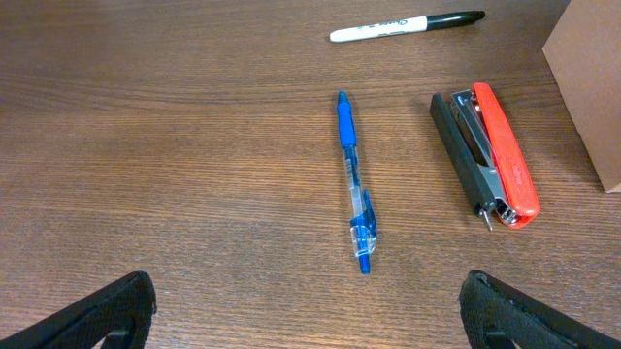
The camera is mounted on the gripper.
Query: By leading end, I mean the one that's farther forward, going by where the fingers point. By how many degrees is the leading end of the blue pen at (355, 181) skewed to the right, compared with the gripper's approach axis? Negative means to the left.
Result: -6
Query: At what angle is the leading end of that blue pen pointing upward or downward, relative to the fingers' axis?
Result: 35° up
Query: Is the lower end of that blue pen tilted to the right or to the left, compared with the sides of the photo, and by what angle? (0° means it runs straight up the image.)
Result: 10° right
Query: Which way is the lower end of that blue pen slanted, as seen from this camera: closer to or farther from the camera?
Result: Closer
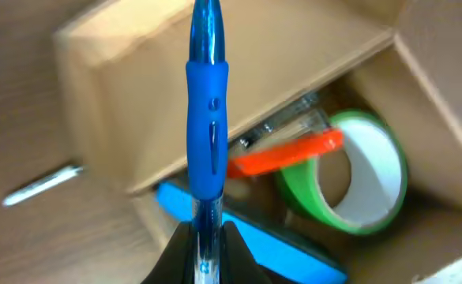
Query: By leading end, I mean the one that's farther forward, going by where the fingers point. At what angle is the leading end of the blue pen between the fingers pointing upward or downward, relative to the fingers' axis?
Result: 75° up
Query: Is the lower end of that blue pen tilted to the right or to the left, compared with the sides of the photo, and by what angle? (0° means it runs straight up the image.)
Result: 0°
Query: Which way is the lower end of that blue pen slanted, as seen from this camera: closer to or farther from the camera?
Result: Farther
